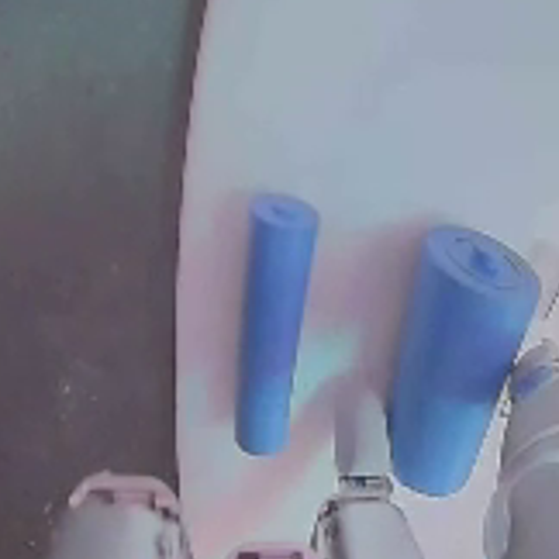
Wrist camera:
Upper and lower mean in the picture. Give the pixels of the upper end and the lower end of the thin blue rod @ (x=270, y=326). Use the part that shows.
(x=288, y=197) and (x=258, y=454)

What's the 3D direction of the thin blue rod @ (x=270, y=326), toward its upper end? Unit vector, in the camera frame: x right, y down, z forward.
[0.14, -0.90, -0.41]

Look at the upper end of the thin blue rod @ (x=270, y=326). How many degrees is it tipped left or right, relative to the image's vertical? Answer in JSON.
{"direction": "right", "degrees": 7}

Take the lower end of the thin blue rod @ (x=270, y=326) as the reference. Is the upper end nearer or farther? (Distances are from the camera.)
Nearer

